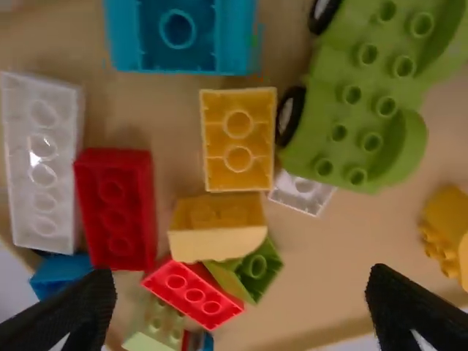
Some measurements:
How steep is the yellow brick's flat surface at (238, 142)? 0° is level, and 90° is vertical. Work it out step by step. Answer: Normal (right, down, forward): [0.04, 0.39, -0.92]
Up: [0.02, 0.44, -0.90]
Result: 3°
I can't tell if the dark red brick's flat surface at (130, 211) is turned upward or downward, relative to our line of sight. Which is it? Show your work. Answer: Normal (right, down, forward): [0.06, 0.37, -0.93]
Result: downward
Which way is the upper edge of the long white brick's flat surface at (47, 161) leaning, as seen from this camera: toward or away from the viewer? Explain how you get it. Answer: Normal (right, down, forward): [0.02, 0.43, -0.90]
Result: toward the viewer
